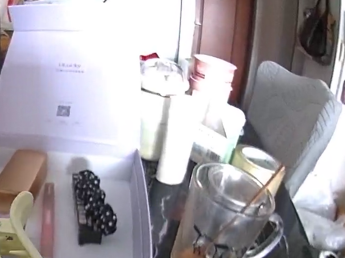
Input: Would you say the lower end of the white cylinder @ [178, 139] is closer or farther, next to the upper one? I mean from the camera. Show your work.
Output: Ends: lower [168, 184]; upper [185, 95]
Axis, upper to lower (right, down, forward): x=-0.19, y=0.92, z=0.34
Result: Farther
